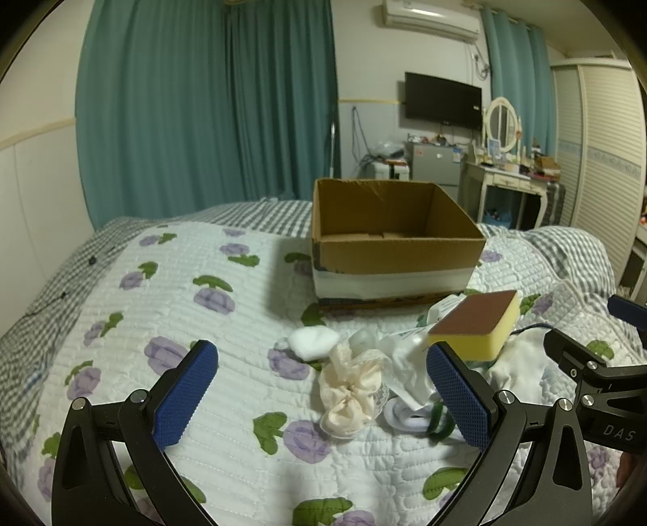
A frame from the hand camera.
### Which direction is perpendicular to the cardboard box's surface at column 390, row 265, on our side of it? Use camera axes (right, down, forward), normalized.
(0.05, 0.61, -0.79)

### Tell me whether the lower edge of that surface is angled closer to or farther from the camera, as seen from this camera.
Farther from the camera

